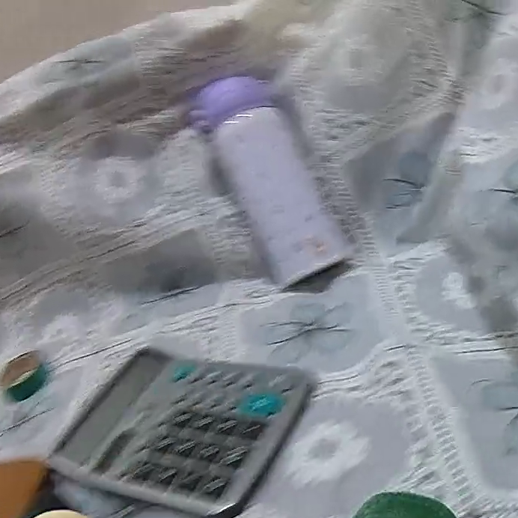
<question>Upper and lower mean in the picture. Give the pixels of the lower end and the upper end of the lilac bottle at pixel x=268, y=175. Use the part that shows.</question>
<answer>x=317, y=272 and x=218, y=80</answer>
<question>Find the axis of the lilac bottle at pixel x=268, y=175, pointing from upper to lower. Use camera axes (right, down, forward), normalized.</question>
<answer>[0.45, 0.88, -0.14]</answer>
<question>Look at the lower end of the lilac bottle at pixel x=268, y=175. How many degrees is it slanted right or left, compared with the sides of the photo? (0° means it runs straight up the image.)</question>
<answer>Right by 27°.</answer>
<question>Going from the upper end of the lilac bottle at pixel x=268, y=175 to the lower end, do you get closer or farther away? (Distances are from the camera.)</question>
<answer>Closer.</answer>
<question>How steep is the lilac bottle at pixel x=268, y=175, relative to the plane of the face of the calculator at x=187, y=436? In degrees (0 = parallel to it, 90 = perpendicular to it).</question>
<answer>55°.</answer>
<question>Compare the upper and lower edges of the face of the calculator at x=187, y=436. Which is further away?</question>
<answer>Upper.</answer>
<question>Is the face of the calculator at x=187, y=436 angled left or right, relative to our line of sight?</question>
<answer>Left.</answer>
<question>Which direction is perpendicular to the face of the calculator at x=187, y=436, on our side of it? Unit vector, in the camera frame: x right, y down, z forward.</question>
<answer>[-0.23, -0.87, -0.42]</answer>
